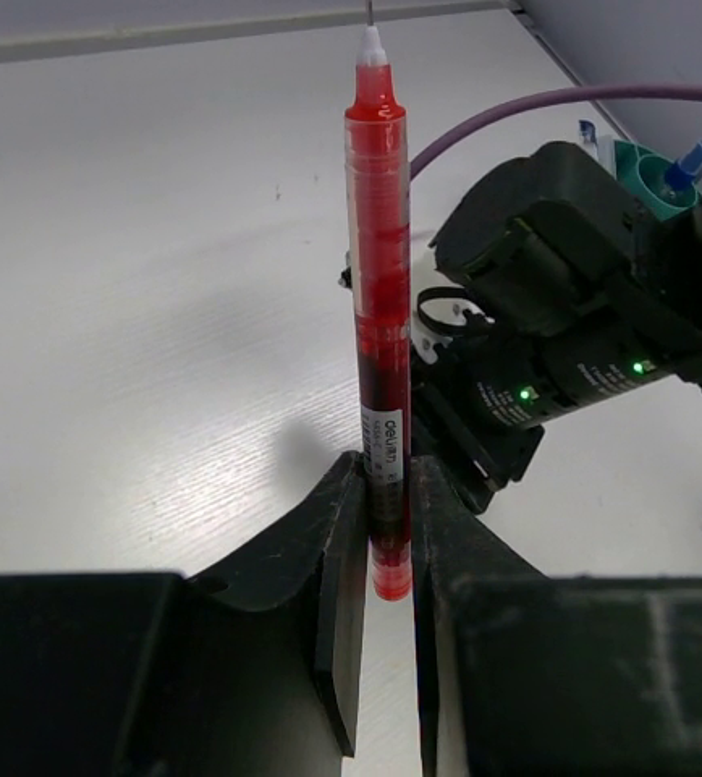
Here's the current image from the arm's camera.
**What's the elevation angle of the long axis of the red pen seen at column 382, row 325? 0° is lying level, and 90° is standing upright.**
59 deg.

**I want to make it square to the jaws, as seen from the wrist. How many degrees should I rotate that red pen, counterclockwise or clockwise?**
0 deg.

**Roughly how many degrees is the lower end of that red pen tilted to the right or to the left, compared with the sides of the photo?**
2 deg right.

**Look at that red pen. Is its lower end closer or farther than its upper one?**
Farther.

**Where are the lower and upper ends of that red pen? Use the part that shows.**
column 392, row 599 and column 372, row 23

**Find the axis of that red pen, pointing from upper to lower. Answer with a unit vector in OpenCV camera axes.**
x=0.06, y=0.81, z=0.59

